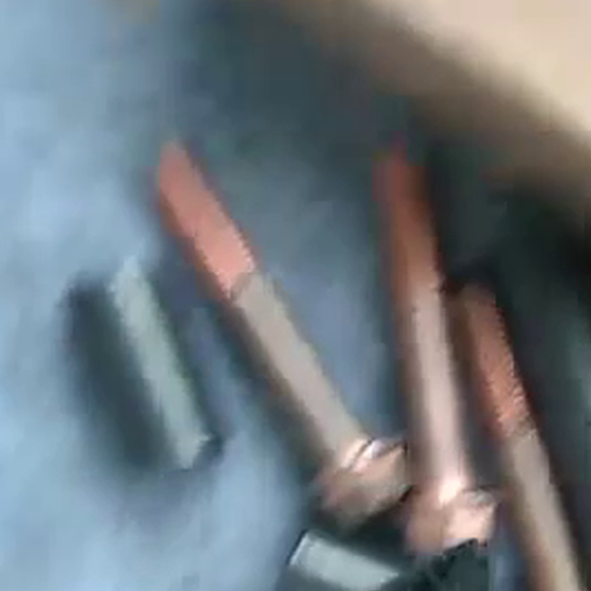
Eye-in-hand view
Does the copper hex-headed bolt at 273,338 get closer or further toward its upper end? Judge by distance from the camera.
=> further
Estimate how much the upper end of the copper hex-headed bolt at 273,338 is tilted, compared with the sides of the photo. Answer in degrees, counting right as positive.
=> -32
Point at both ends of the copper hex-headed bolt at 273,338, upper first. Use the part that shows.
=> 155,151 and 382,511
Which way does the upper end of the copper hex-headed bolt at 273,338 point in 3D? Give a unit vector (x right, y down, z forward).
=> x=-0.50, y=-0.83, z=0.24
